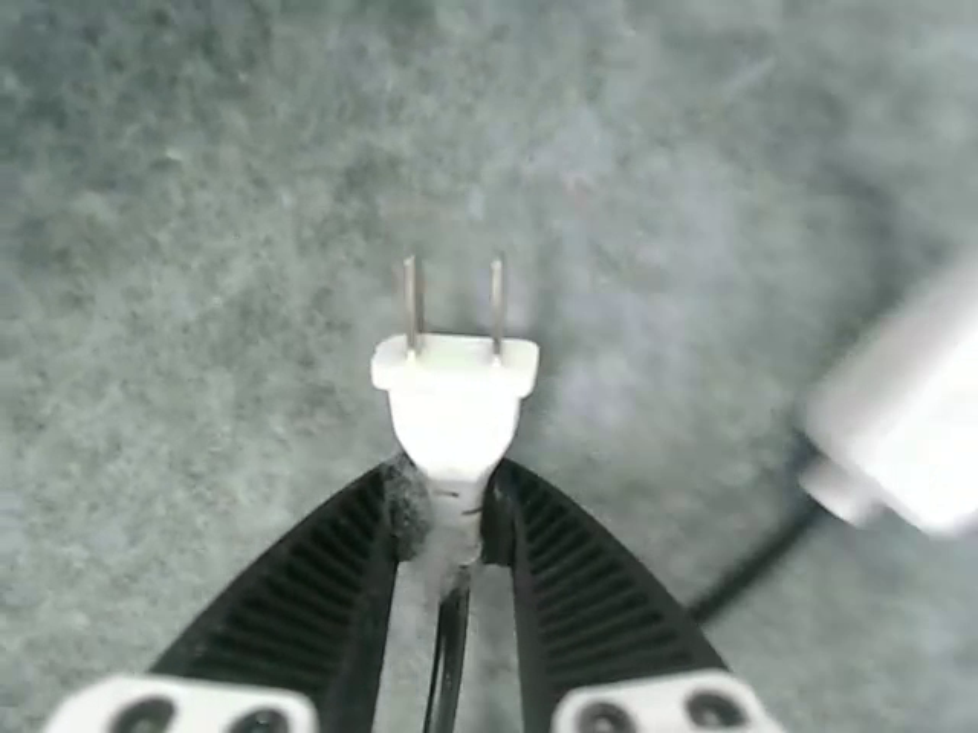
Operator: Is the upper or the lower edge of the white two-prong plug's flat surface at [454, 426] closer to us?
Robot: Upper
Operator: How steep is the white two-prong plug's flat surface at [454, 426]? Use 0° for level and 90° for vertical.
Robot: 11°
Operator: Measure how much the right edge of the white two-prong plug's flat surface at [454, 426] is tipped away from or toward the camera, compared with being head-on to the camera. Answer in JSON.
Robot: {"direction": "toward", "degrees": 2}
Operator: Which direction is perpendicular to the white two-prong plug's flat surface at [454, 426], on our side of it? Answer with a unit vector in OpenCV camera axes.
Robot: (0.01, 0.51, -0.86)
